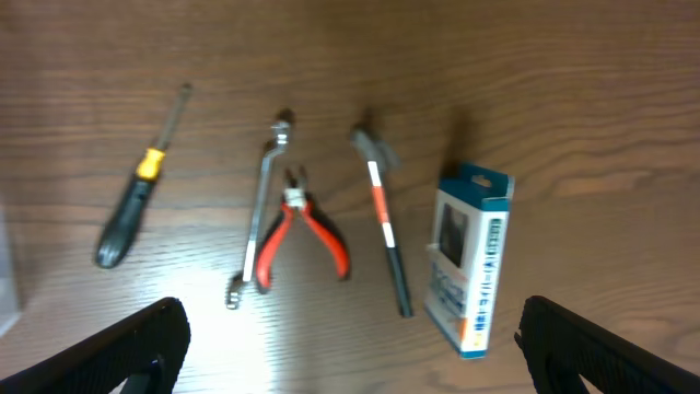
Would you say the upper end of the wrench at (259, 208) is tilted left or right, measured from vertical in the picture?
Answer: Right.
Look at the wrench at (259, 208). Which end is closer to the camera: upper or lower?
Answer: Upper.
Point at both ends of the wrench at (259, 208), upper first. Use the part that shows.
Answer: (282, 110) and (236, 310)
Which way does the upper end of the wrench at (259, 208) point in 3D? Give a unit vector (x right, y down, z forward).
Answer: [0.28, -0.93, -0.24]
